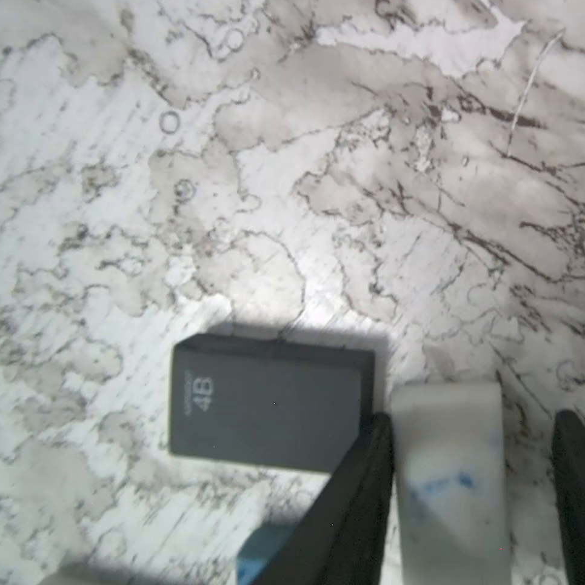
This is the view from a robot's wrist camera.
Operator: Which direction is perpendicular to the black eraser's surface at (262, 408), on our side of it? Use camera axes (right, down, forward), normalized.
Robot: [-0.41, 0.25, -0.88]
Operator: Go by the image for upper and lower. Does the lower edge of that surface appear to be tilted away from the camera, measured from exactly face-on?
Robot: yes
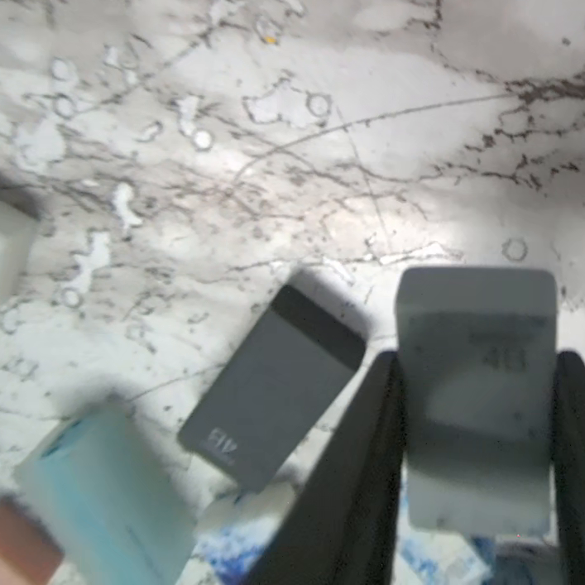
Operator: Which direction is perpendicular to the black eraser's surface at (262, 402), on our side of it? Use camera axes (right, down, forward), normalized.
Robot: [-0.34, 0.54, -0.77]
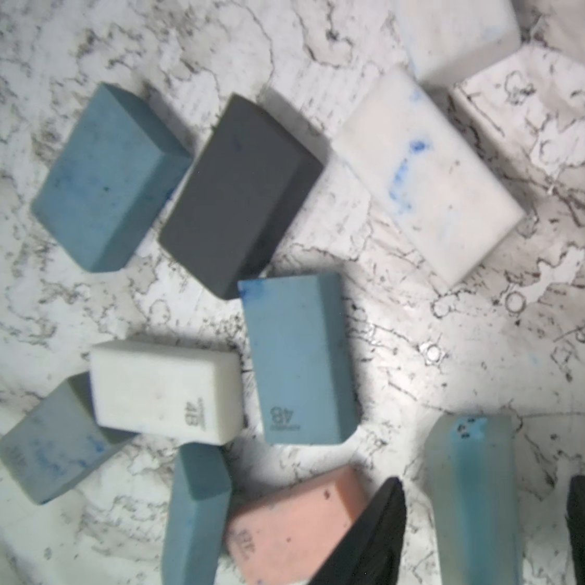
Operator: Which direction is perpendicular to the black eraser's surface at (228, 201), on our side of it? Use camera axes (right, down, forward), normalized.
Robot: [-0.60, 0.14, -0.79]
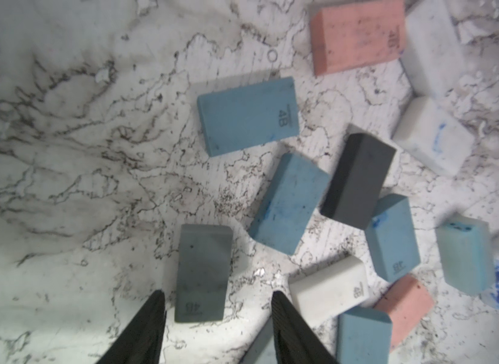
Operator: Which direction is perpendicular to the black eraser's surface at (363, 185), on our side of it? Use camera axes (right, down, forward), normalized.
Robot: [0.36, 0.17, -0.92]
